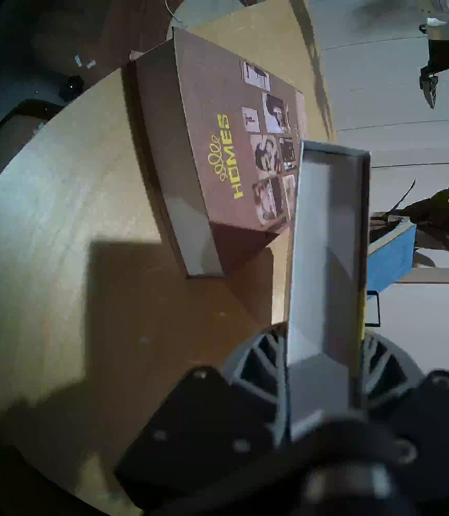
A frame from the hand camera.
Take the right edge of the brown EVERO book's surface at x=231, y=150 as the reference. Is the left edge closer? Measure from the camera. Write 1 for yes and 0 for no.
1
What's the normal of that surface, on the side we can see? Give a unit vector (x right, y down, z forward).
[0.81, -0.01, -0.59]
